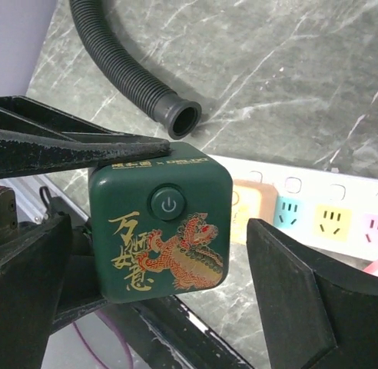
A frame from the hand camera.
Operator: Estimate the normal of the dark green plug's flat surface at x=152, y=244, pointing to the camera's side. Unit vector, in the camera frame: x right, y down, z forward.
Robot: (0.25, 0.25, -0.94)
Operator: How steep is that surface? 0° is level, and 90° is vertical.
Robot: 44°
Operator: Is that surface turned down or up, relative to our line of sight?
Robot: down
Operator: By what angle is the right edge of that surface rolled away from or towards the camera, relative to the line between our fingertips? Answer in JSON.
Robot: {"direction": "away", "degrees": 12}
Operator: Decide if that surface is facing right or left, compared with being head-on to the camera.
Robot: right
